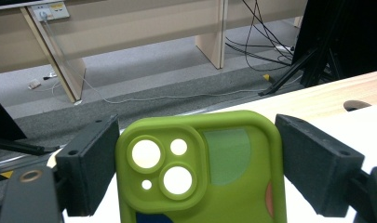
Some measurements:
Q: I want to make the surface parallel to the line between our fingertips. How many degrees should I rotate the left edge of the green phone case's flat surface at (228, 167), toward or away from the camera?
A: turn it away from the camera by 2°
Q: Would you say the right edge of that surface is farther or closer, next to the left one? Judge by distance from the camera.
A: farther
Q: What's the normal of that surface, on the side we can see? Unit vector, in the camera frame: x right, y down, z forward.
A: (0.09, 0.01, -1.00)
